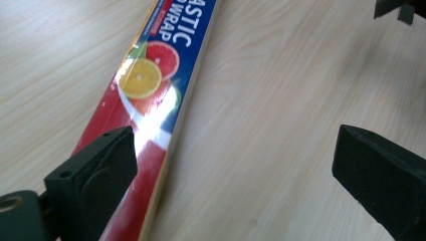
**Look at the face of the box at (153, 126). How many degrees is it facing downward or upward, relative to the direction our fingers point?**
39° upward

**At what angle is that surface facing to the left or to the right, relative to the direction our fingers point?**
13° to the right

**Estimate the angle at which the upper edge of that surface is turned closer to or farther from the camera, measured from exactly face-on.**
19° farther from the camera

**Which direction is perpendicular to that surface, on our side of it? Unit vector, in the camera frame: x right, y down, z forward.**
[0.18, -0.35, -0.92]

